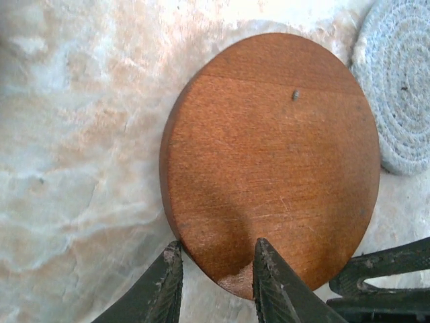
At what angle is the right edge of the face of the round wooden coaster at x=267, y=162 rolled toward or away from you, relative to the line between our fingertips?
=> Away by 26°.
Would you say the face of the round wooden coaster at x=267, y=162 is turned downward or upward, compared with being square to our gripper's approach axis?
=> Up.
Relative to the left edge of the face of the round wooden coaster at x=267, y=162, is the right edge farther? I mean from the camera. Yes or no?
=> Yes.
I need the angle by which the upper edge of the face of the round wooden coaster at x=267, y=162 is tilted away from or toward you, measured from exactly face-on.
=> Toward by 1°.
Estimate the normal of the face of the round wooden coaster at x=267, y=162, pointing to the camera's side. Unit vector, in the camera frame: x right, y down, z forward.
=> [0.43, 0.01, -0.90]
